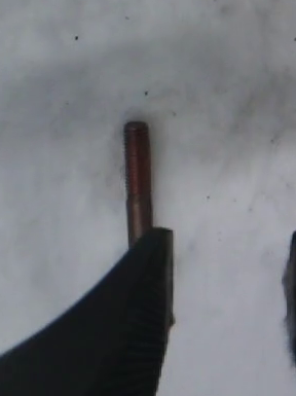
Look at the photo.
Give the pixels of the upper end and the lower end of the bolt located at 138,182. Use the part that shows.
136,120 and 140,245

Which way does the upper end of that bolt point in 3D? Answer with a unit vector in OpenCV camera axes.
(-0.03, -0.94, -0.33)

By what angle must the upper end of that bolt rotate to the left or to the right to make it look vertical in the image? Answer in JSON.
{"turn": "right", "degrees": 2}

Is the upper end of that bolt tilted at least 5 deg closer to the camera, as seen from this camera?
Yes

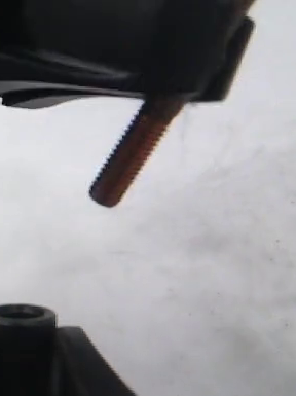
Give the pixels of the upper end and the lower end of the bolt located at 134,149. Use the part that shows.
171,90 and 100,204

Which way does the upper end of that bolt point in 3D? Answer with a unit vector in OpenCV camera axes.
(0.52, -0.79, -0.33)

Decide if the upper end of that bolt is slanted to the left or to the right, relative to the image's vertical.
Right

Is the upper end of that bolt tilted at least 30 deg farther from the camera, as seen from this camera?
No

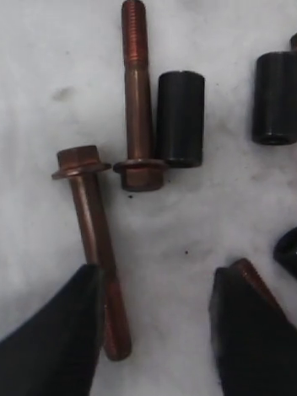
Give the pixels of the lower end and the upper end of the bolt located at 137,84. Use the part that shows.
141,160 and 132,0

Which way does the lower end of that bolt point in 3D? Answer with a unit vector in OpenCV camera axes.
(0.05, 0.98, -0.17)

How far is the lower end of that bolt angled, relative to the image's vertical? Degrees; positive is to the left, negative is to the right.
-3

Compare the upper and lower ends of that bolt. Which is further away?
Upper

